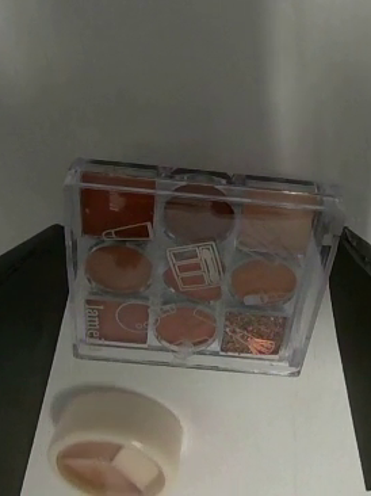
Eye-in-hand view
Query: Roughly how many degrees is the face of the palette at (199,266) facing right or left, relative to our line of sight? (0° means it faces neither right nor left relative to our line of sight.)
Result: left by 3°
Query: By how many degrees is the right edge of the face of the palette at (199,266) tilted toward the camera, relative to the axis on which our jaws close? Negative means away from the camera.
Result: 0
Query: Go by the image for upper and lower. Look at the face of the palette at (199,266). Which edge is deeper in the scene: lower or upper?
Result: the lower edge
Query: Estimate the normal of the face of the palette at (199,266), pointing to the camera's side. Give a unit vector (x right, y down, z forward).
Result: (-0.06, 0.57, -0.82)
